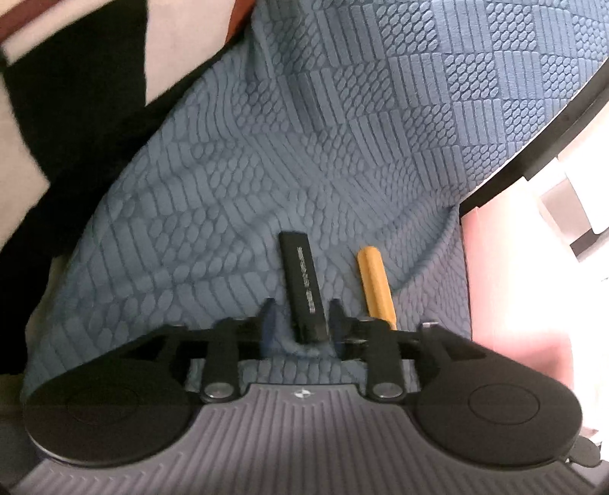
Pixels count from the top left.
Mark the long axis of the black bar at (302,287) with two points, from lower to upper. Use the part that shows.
(312,345) and (292,229)
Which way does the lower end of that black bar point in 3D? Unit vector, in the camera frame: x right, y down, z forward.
x=0.16, y=0.89, z=-0.43
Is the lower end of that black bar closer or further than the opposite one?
Closer
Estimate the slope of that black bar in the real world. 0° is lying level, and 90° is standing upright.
0°
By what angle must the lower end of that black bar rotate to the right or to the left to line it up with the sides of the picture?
Turn it left by 10°
